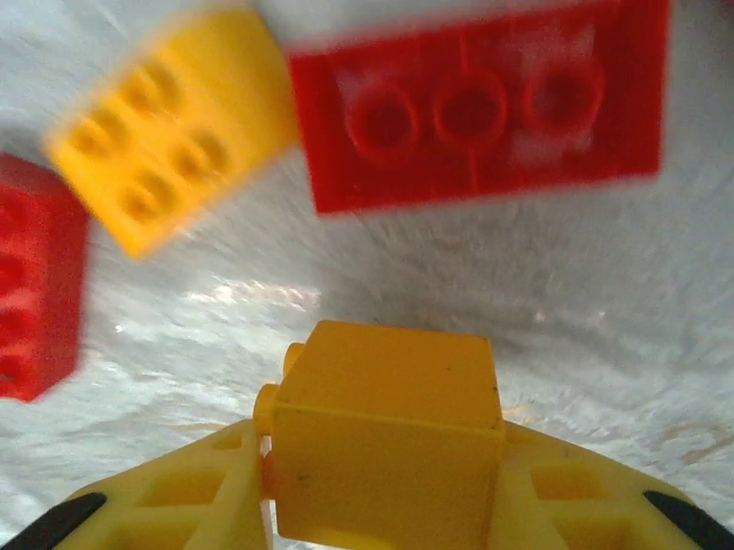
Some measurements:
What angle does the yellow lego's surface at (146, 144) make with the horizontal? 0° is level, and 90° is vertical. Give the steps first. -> Normal (right, down, forward): [-0.15, 0.30, -0.94]
Up: [-0.16, 0.34, -0.93]
Result: 2°
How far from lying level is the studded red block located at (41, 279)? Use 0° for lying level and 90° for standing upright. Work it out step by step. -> Ends: lower (39, 399); upper (44, 159)
Axis, upper to lower (right, down, forward): [-0.29, 0.88, 0.38]
Up: [-0.16, 0.34, -0.93]
Result: 0°
